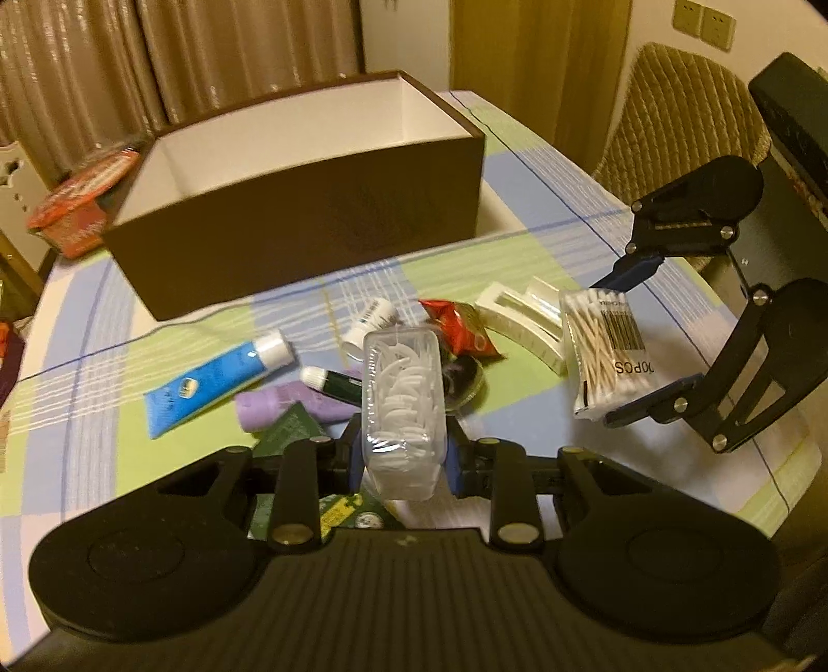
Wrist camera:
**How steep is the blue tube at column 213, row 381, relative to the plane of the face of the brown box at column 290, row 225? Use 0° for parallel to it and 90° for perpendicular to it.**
8°

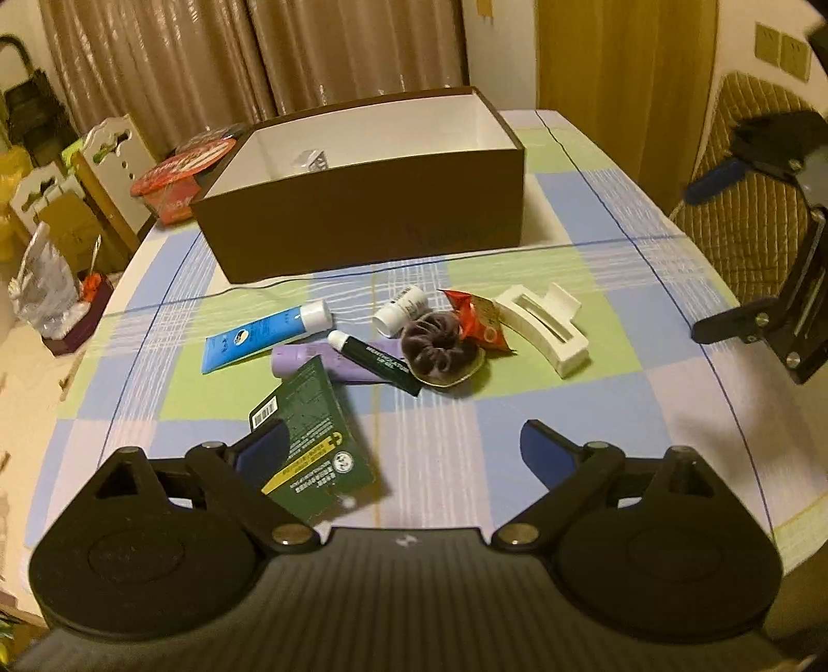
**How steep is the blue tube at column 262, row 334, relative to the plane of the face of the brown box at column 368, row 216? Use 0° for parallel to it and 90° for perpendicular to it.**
7°

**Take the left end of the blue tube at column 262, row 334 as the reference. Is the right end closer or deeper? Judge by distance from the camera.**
Closer

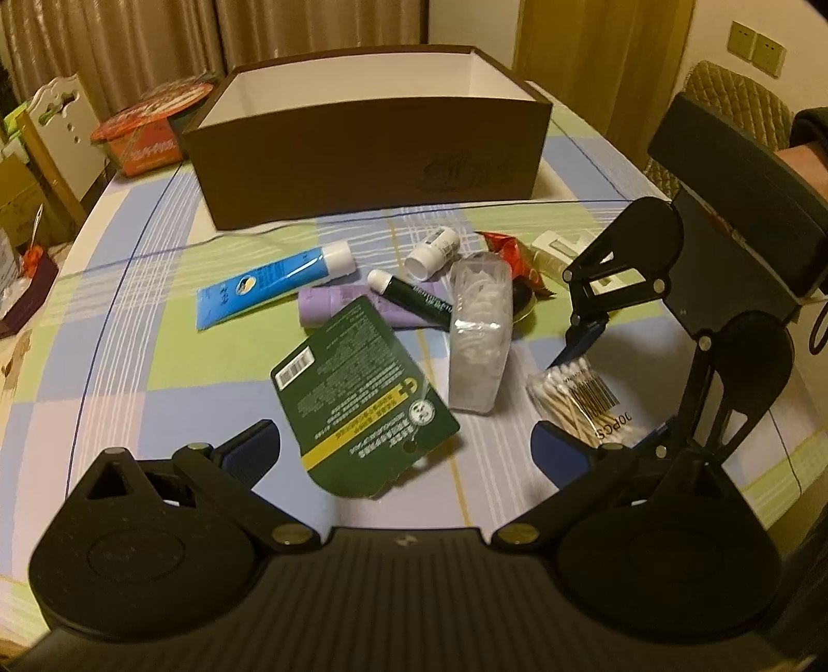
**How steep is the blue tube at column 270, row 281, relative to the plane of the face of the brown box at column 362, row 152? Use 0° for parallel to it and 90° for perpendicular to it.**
7°

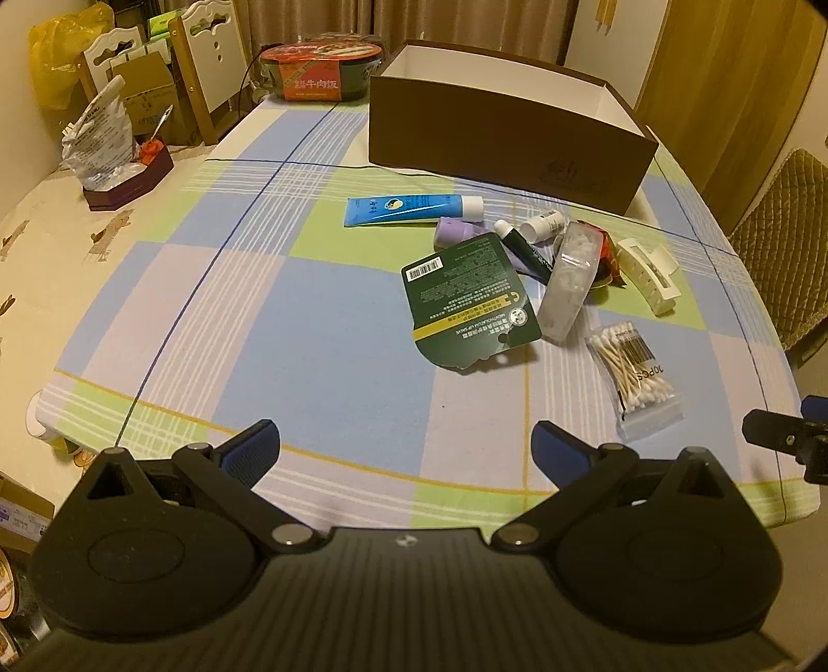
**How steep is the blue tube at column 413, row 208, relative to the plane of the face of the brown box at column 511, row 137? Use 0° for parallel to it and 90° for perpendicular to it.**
7°

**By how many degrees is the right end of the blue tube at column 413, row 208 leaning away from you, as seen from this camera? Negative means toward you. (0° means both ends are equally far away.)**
-5

